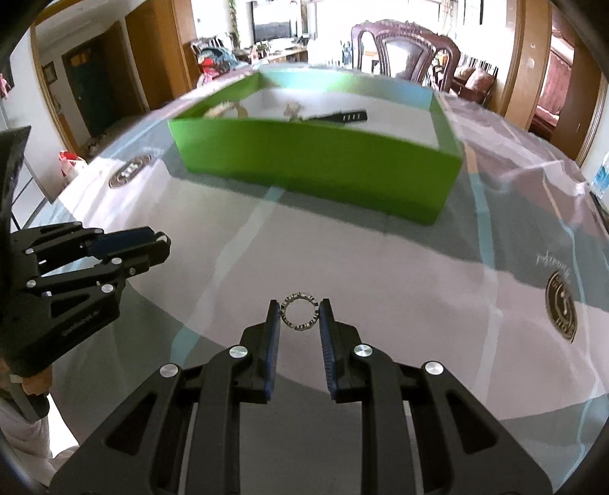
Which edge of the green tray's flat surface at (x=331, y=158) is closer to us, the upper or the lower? Upper.
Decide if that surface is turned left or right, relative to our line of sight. Left.
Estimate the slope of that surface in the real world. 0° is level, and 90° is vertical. 89 deg.
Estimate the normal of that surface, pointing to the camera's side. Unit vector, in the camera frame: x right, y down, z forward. x=-0.35, y=0.78, z=-0.52
